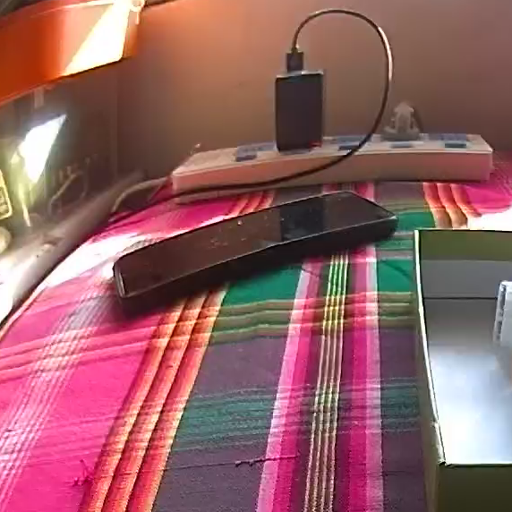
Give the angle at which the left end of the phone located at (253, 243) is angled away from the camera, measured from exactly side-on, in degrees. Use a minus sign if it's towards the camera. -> -15
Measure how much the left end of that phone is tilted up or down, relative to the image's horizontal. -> 16° down
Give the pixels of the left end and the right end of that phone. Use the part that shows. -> (116, 291) and (396, 209)
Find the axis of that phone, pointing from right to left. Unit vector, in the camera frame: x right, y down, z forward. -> [-0.94, 0.24, -0.23]
